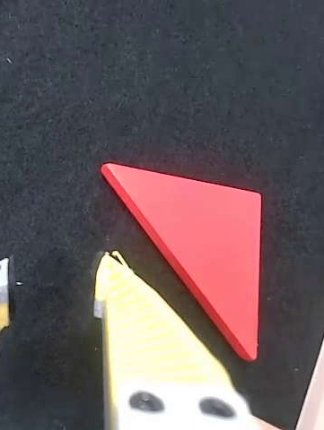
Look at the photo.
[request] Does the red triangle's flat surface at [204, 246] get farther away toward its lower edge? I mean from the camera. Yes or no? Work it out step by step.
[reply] Normal (right, down, forward): (0.43, -0.19, -0.88)
Result: no
